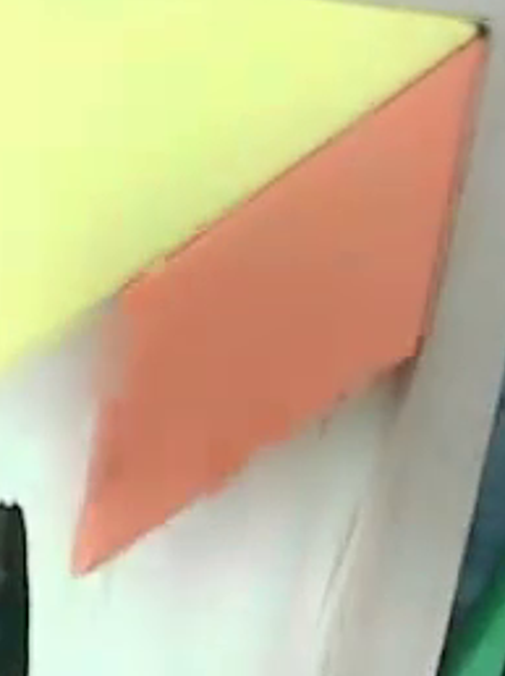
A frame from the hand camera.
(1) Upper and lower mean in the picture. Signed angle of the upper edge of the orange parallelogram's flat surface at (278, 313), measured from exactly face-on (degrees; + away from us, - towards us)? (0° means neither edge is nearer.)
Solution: -7
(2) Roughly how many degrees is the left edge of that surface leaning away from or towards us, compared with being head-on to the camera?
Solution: 7° towards us
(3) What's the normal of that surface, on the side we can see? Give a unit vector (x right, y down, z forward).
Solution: (0.11, 0.15, -0.98)
